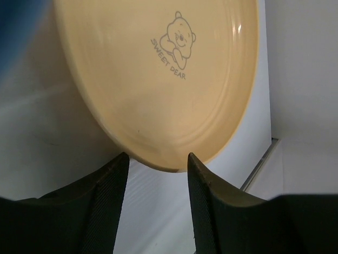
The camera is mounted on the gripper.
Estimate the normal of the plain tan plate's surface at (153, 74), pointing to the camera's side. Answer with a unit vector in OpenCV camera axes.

x=0.74, y=0.09, z=-0.66

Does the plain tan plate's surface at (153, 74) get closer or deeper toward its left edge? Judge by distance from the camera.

Closer.

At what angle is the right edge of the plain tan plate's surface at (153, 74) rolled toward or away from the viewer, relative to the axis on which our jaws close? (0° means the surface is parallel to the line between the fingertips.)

47 degrees away.

